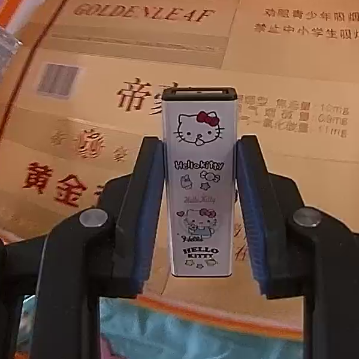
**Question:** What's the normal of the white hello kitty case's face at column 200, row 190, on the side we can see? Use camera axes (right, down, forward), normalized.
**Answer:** (-0.10, 0.30, -0.95)

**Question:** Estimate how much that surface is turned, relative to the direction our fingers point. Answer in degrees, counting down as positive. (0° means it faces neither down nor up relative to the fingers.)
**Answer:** -17

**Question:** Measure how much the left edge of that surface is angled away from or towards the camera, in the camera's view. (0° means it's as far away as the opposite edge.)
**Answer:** 2° away

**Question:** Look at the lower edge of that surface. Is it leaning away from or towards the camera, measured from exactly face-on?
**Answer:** away

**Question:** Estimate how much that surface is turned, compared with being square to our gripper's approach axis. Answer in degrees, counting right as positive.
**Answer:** -2

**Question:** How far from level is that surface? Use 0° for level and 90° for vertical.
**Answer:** 35°

